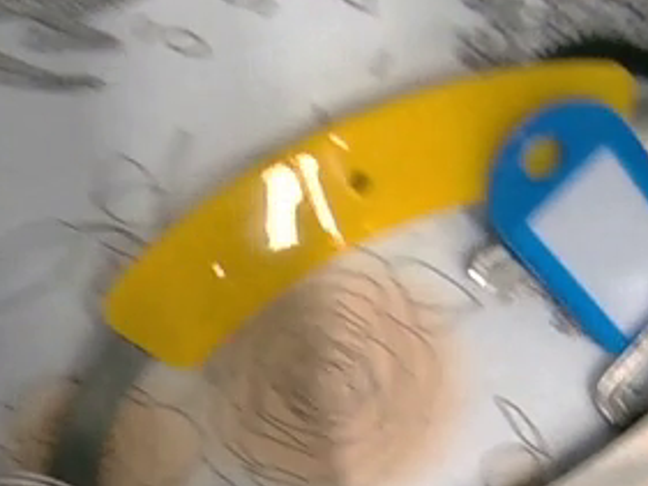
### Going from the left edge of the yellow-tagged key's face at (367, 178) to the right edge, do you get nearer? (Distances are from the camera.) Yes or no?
no

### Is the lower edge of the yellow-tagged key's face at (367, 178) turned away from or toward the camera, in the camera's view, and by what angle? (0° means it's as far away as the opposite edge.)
away by 1°

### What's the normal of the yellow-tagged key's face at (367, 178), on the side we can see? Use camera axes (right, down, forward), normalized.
(0.23, 0.09, -0.97)

